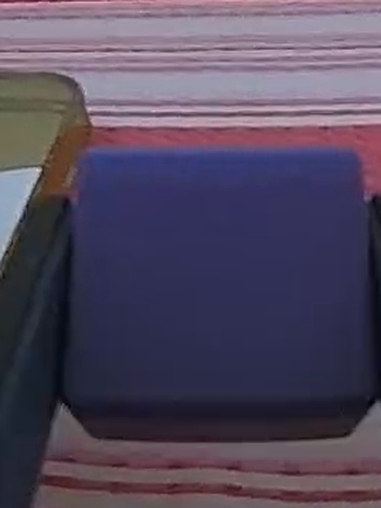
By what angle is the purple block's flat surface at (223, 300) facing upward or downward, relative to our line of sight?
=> Up by 16 degrees
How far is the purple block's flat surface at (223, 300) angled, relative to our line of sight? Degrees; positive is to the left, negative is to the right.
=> 0
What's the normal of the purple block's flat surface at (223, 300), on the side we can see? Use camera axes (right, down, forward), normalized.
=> [-0.03, -0.32, -0.95]
